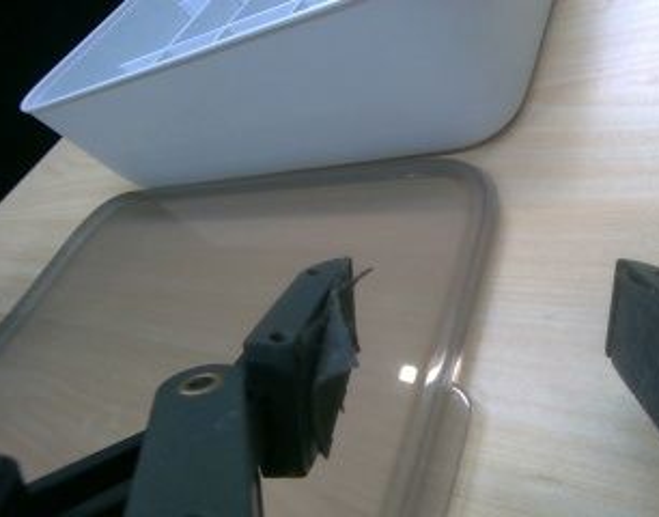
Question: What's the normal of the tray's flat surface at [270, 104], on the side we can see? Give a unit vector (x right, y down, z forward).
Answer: (-0.32, 0.87, -0.37)

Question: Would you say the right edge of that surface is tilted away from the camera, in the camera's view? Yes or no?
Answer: No.

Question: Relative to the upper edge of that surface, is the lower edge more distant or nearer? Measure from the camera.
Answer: More distant.

